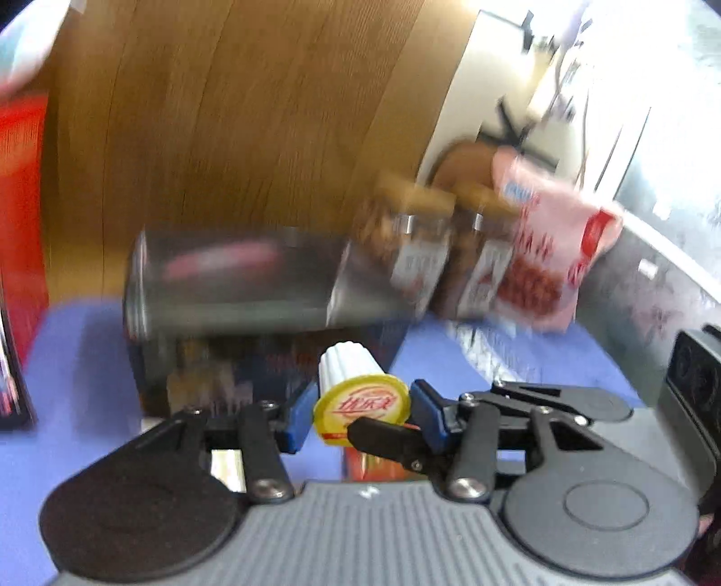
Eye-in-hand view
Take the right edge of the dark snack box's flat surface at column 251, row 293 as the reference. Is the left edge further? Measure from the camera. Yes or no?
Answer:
no
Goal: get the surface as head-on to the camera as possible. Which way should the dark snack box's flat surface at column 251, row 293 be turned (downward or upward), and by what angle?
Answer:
turn it down by 60°
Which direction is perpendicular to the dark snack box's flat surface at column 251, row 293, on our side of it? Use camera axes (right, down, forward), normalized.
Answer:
(0.27, -0.86, -0.44)
